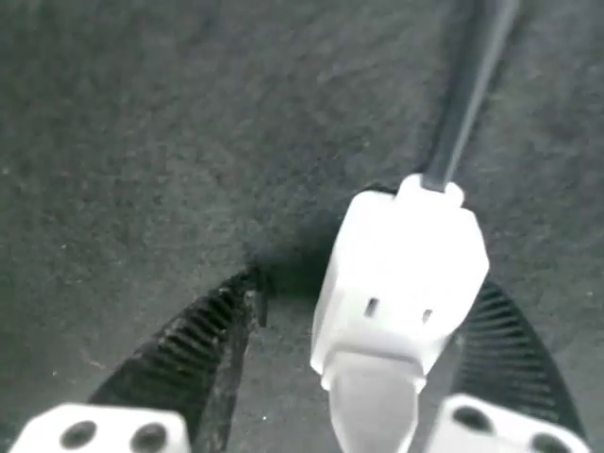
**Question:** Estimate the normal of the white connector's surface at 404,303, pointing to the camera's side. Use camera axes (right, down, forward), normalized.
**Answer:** (-0.06, 0.43, -0.90)

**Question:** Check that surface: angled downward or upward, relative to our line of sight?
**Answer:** down

